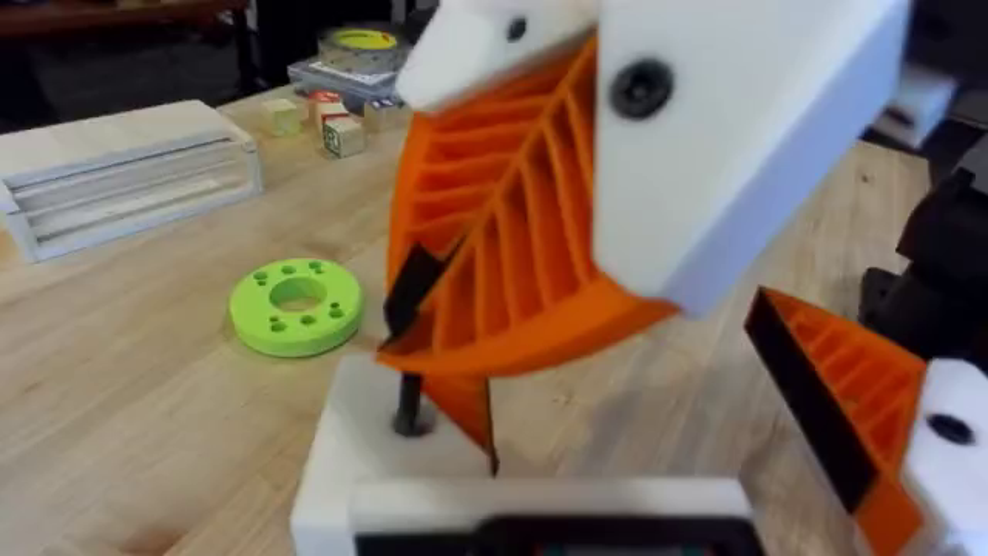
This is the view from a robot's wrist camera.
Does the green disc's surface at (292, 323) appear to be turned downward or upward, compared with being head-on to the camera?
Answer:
up
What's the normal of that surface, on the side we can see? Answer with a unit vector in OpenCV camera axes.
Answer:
[0.12, -0.77, -0.63]
